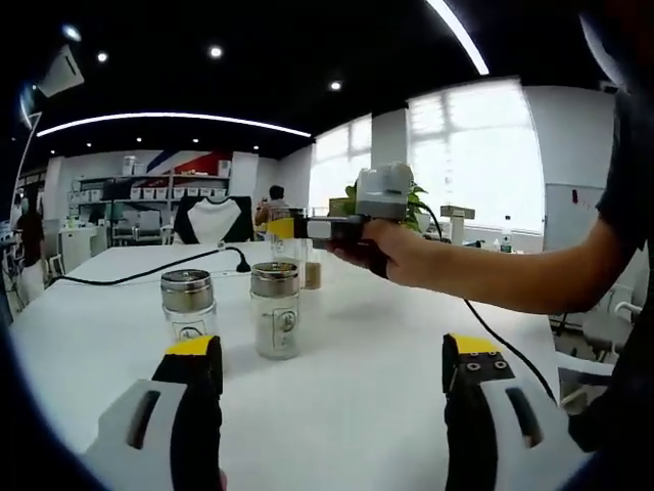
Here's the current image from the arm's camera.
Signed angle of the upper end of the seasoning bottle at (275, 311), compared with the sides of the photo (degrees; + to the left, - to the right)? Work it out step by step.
Ends: upper (277, 262); lower (275, 359)
Result: -1
